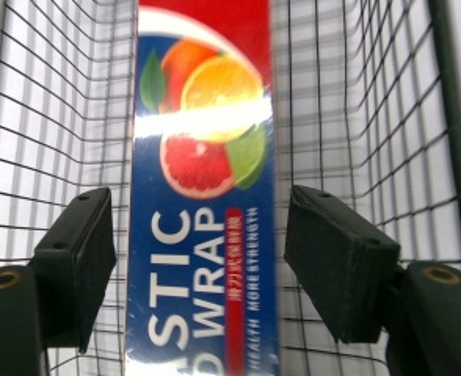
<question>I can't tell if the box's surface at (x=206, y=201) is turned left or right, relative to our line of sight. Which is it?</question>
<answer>left</answer>
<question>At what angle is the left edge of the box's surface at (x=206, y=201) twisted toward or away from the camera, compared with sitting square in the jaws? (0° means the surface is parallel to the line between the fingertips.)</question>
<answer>away from the camera by 18°</answer>
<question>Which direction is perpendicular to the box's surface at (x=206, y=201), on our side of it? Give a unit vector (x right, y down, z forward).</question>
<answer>(-0.15, -0.16, -0.98)</answer>
